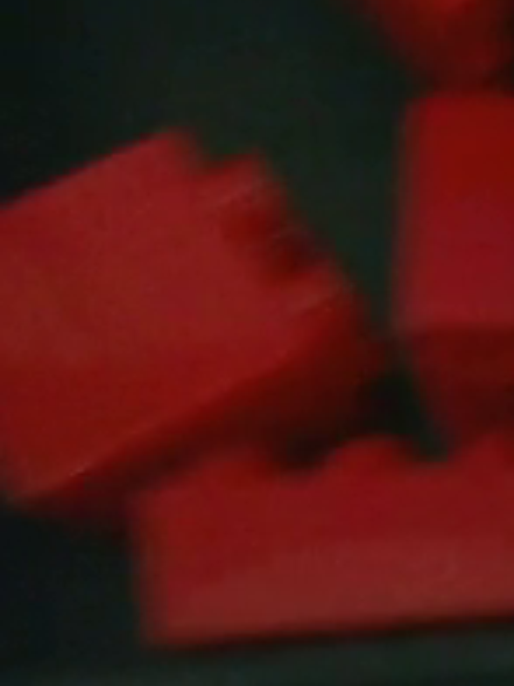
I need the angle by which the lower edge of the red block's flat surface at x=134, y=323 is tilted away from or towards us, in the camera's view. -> towards by 20 degrees
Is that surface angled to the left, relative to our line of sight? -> yep
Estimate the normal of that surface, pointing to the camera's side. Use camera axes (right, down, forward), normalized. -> [-0.28, -0.33, -0.90]
